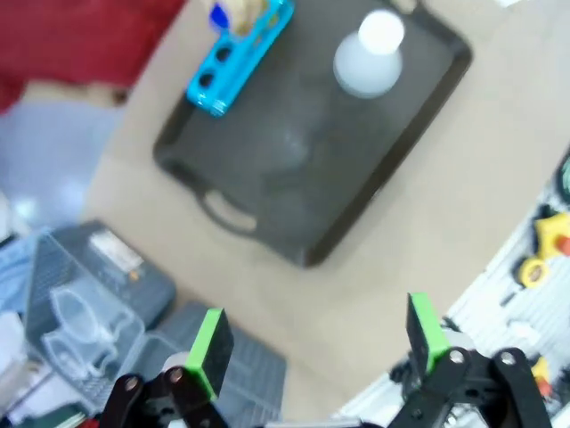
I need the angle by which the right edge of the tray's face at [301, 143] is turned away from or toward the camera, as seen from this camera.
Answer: toward the camera by 6 degrees
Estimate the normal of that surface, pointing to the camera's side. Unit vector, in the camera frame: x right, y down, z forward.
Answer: (-0.15, 0.24, -0.96)
